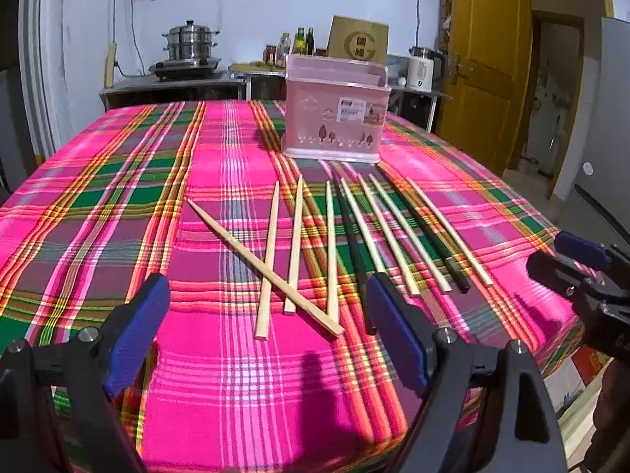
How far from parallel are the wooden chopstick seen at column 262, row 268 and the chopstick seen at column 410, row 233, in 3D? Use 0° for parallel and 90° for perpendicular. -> 36 degrees
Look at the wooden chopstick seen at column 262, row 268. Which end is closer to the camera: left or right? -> Right
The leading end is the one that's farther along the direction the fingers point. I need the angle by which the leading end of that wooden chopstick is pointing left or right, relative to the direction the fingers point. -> Left by 40 degrees
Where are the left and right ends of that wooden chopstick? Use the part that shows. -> column 186, row 199 and column 341, row 333
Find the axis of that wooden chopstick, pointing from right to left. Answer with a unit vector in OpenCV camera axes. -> [-0.73, -0.47, 0.49]
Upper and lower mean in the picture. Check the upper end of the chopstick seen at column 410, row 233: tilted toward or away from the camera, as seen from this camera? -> Away
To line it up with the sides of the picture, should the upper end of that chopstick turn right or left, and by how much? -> Turn it right by 34 degrees
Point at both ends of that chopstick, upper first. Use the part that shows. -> column 369, row 176 and column 448, row 293
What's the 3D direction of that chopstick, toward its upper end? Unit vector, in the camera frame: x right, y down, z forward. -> [-0.19, -0.63, 0.76]
